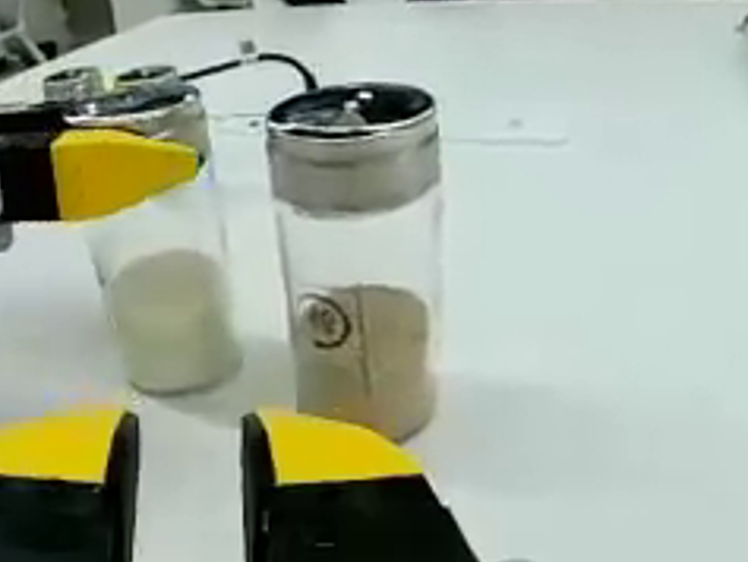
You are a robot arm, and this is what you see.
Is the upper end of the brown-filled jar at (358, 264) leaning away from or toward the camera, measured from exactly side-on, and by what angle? Toward by 33°
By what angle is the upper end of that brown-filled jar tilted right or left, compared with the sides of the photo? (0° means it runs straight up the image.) Left by 4°
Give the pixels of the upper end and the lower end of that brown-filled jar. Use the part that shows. (340, 83) and (368, 444)
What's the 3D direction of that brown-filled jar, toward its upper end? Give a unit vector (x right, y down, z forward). (-0.06, -0.85, -0.53)
